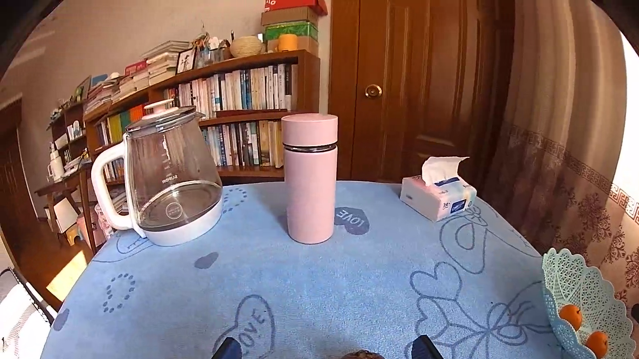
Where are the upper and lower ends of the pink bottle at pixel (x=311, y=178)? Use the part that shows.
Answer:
(x=313, y=113) and (x=309, y=243)
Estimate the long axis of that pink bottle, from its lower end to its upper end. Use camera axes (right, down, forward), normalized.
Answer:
[0.04, -0.93, -0.37]
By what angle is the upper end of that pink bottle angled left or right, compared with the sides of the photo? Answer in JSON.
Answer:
{"direction": "right", "degrees": 2}
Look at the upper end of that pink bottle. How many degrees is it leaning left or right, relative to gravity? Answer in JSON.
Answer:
{"direction": "right", "degrees": 1}
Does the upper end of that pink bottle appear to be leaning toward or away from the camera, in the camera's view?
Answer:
toward
